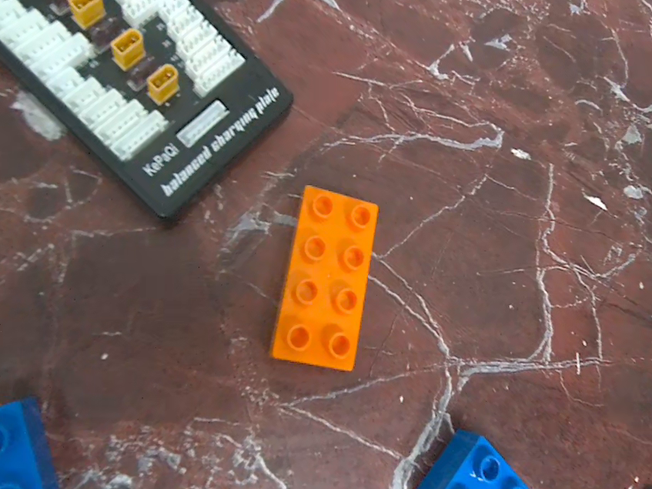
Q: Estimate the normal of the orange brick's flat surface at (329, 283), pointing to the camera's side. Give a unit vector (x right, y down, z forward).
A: x=0.27, y=-0.17, z=-0.95
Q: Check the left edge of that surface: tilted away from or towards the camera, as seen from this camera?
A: towards
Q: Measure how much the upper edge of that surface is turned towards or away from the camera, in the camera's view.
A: away by 6 degrees
